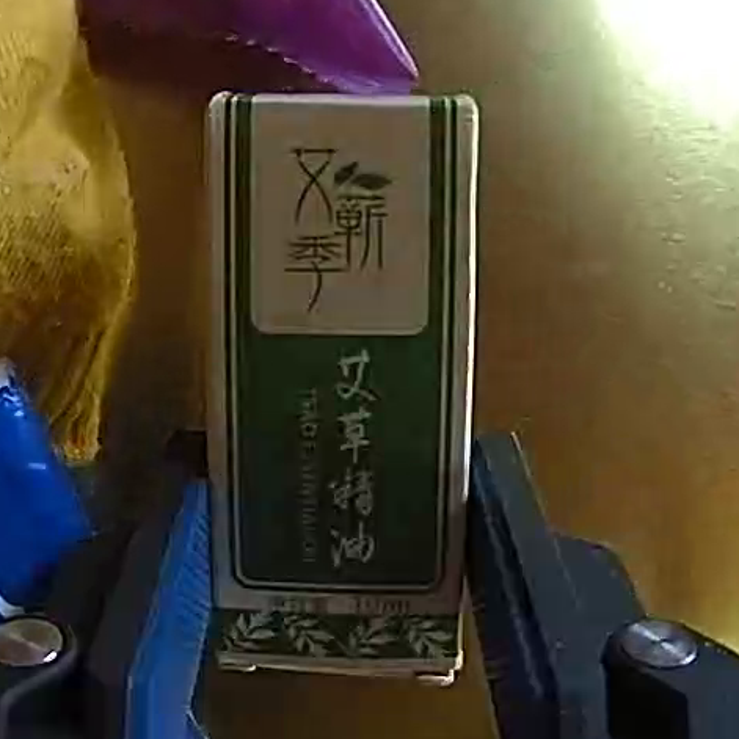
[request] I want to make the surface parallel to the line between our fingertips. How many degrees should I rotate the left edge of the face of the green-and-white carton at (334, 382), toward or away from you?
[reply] turn it toward me by 3°
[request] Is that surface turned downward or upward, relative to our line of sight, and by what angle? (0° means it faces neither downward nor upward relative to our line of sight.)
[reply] down by 10°
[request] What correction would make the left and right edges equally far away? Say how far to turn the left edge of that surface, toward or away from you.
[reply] turn it toward me by 2°
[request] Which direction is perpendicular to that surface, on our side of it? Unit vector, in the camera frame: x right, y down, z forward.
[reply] (-0.01, 0.17, -0.99)
